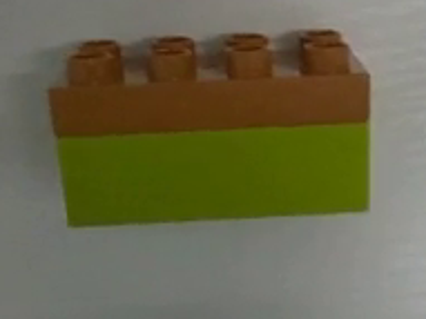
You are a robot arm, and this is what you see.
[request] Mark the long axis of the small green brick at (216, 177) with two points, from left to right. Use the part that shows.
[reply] (61, 186) and (368, 167)
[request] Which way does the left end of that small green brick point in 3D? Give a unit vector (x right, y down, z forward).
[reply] [-1.00, 0.07, 0.02]
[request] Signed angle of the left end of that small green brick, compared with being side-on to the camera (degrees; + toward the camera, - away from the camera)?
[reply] -1
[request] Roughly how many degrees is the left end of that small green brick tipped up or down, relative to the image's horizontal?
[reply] 3° down
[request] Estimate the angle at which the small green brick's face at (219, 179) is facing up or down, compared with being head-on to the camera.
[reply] 18° down
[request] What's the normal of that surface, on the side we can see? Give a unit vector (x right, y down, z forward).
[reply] [0.00, 0.29, -0.96]
